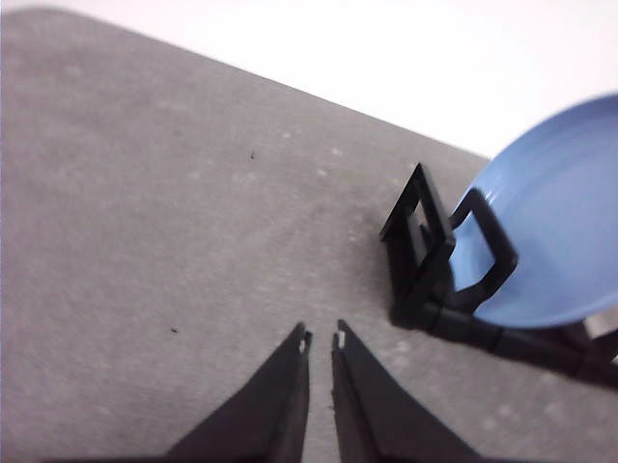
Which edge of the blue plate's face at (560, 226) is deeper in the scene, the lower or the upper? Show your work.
Normal (right, down, forward): (-0.78, -0.56, -0.27)
Result: upper
